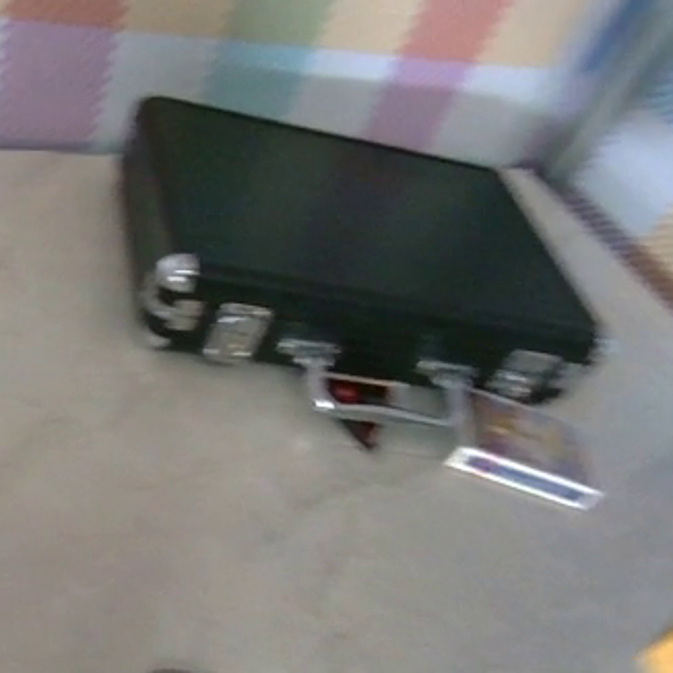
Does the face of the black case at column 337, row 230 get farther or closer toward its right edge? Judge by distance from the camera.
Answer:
farther
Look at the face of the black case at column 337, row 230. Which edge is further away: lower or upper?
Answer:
upper
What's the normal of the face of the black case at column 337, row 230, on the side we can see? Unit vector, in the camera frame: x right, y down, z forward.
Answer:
[0.43, -0.71, -0.55]
